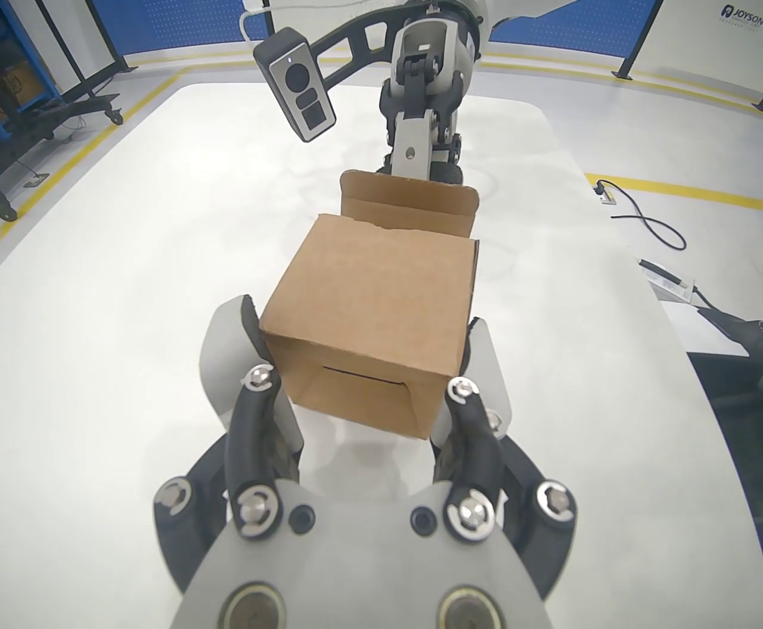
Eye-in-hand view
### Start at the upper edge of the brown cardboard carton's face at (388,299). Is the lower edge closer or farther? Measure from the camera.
Closer.

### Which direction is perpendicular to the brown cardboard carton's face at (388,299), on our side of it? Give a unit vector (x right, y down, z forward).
x=0.00, y=-0.54, z=-0.84

